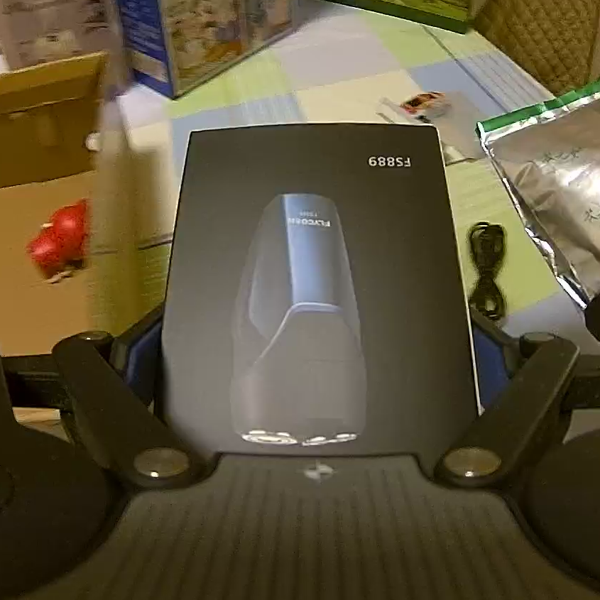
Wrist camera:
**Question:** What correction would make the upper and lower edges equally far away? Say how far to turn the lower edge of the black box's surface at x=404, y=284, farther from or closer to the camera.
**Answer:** turn it farther from the camera by 24 degrees

